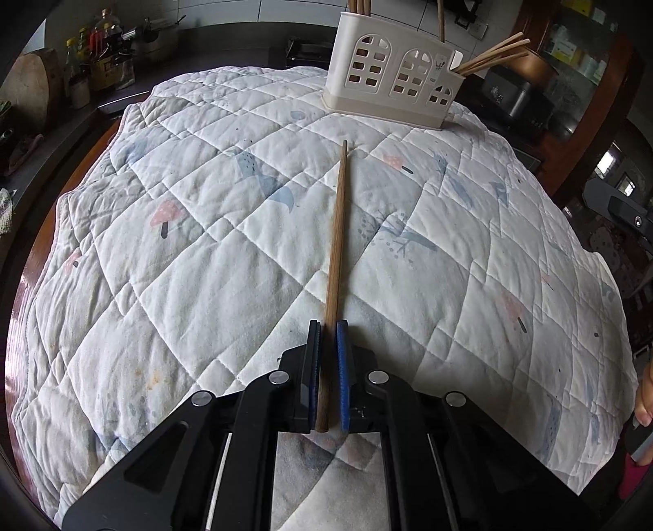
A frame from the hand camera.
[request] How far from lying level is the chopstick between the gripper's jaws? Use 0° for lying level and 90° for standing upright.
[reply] 0 deg
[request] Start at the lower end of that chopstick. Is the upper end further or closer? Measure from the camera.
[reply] further
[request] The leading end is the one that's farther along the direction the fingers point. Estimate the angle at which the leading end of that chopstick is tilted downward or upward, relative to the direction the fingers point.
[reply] up by 40 deg
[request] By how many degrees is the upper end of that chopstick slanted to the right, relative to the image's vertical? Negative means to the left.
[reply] 5
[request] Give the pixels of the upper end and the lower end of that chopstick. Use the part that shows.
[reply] (344,140) and (320,432)
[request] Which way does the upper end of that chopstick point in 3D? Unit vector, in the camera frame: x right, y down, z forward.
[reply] x=0.09, y=-0.82, z=0.56
